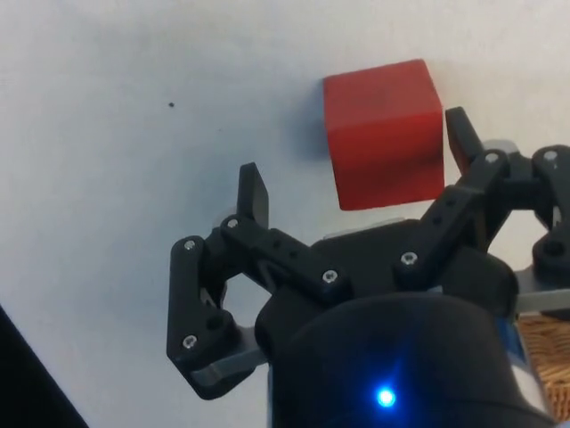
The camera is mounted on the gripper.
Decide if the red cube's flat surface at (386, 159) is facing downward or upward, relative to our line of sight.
Down.
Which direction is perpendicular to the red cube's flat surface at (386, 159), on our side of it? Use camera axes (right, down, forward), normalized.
[-0.07, 0.64, -0.76]
